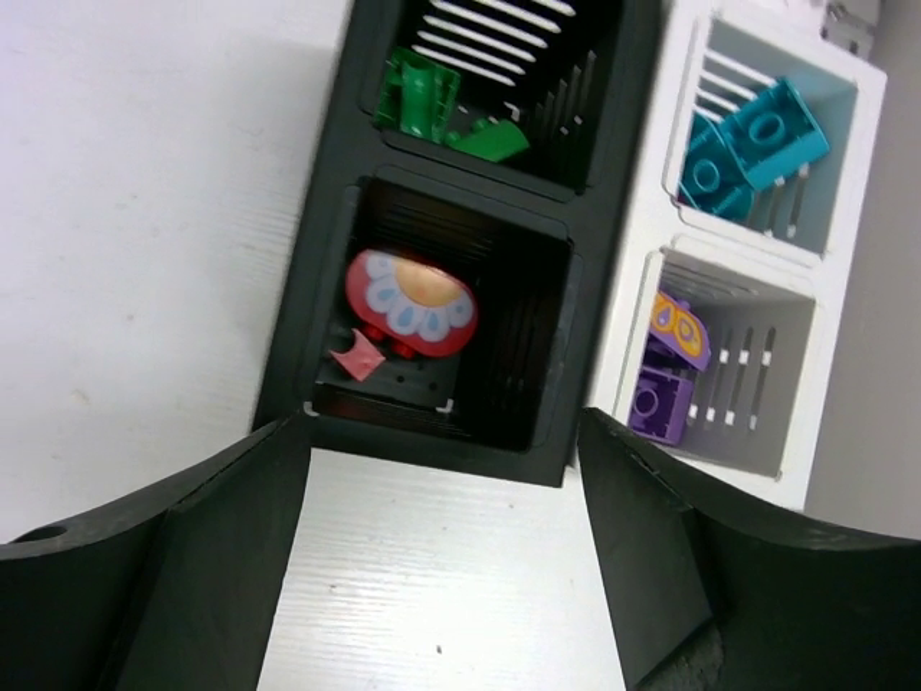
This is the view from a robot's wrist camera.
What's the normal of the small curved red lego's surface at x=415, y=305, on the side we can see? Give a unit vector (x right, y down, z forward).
(0.23, 0.10, -0.97)
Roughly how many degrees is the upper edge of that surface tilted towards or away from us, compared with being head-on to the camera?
towards us by 2 degrees
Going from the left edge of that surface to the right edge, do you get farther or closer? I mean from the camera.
farther
